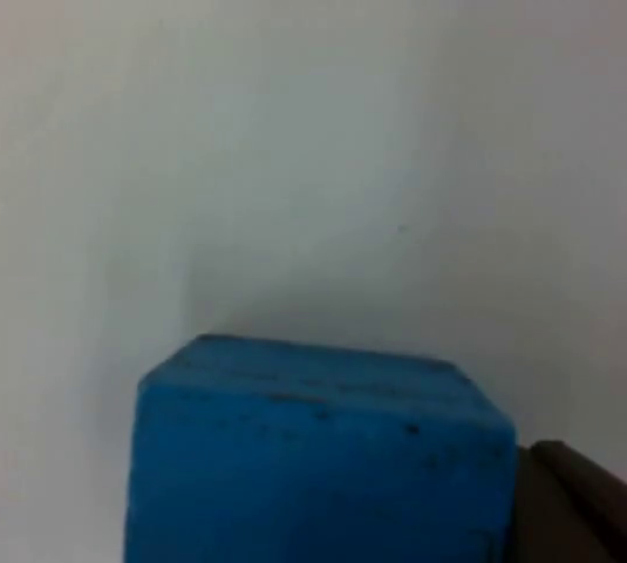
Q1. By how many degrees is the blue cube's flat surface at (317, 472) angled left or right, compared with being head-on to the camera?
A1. 4° left

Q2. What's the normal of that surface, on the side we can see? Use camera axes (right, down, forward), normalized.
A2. (-0.07, 0.01, -1.00)

